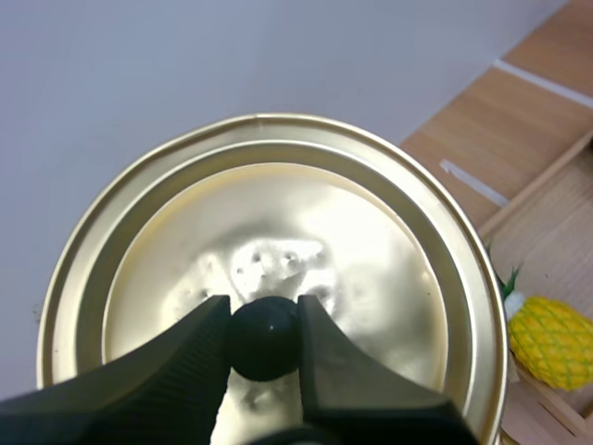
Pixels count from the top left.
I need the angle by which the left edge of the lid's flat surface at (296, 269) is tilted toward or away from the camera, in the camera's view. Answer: 4° away
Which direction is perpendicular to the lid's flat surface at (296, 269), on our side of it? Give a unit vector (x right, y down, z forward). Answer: [-0.07, -0.20, -0.98]
